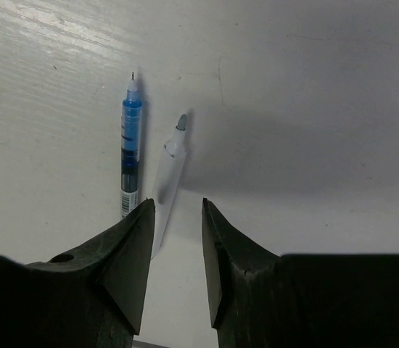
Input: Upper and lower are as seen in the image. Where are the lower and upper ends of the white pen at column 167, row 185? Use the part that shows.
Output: column 152, row 258 and column 181, row 114
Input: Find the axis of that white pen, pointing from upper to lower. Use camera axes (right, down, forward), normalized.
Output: [-0.22, 0.78, 0.59]
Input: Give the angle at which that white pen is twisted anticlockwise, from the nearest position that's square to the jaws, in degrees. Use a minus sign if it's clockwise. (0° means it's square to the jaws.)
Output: -12
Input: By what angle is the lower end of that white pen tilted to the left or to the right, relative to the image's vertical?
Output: to the left by 11°
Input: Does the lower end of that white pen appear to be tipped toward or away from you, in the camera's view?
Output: away from me
